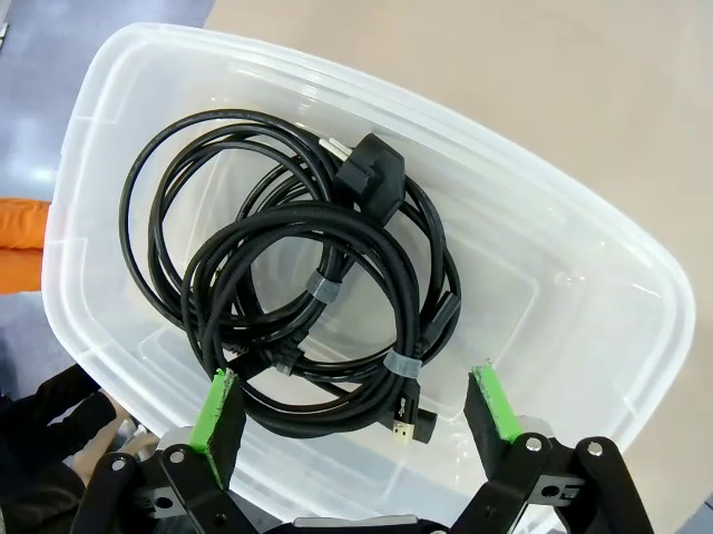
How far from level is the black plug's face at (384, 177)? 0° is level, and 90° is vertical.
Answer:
28°
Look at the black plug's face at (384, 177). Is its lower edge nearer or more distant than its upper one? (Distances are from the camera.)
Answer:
more distant
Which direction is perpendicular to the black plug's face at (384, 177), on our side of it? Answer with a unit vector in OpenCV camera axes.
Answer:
[0.05, 0.54, -0.84]
